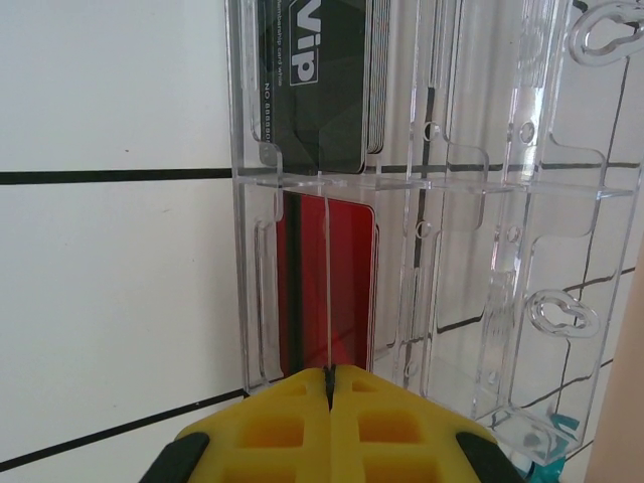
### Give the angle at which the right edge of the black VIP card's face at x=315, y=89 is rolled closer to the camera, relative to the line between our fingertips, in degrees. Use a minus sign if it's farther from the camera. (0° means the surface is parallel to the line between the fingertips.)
47

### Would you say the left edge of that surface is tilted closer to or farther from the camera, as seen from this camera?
farther

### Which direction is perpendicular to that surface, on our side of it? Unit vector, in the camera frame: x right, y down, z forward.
(-0.73, 0.17, -0.66)

